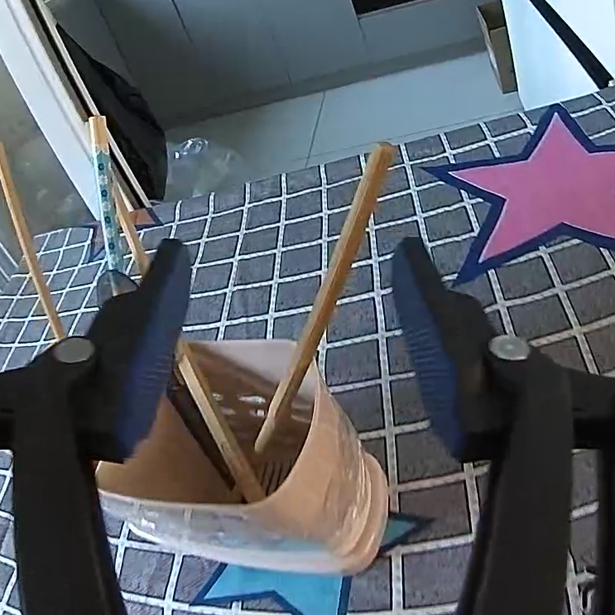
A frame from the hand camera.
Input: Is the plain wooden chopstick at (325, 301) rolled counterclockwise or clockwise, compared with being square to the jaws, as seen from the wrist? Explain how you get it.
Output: Ends: upper (386, 143); lower (257, 455)
Axis, lower to upper (right, down, forward): (0.32, -0.82, -0.47)
Fingers: (-0.04, -0.58, 0.81)
Result: Clockwise
